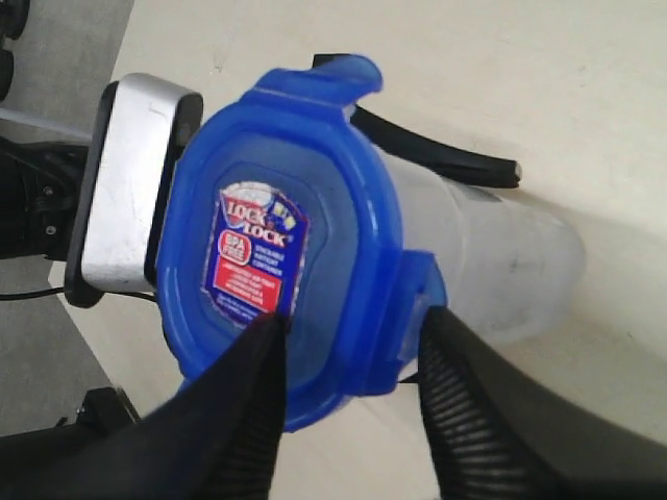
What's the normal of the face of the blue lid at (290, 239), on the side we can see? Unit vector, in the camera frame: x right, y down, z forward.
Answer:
[-0.64, 0.05, -0.76]
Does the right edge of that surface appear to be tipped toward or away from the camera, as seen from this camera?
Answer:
toward the camera
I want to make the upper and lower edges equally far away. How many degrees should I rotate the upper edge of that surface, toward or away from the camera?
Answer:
turn it 2° away from the camera
